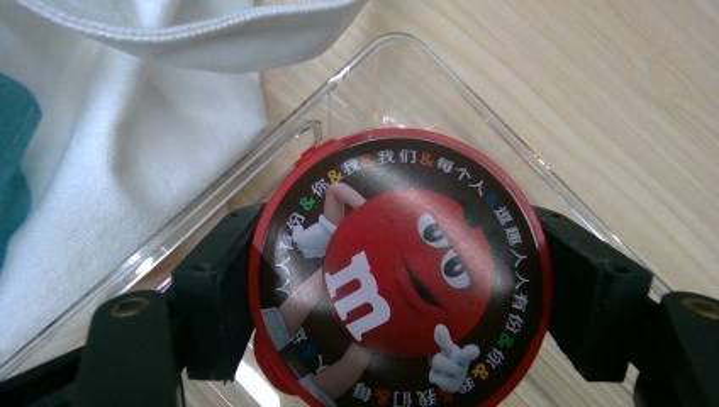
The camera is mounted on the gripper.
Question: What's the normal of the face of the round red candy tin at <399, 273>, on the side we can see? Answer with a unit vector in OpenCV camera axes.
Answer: [-0.02, -0.09, -1.00]

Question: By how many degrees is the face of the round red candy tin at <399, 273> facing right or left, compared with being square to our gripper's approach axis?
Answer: left by 2 degrees

